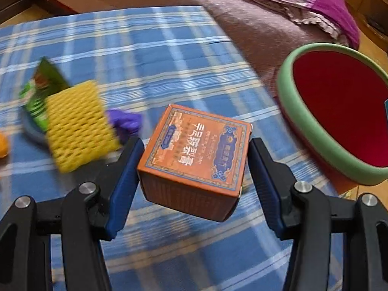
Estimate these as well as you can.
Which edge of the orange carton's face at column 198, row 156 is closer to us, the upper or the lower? the lower edge
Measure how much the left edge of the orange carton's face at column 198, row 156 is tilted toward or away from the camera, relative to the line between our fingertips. toward the camera by 3 degrees
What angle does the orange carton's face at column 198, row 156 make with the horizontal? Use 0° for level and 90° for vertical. 7 degrees
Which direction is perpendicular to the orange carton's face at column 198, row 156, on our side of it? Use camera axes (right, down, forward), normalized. (0.05, -0.53, -0.84)
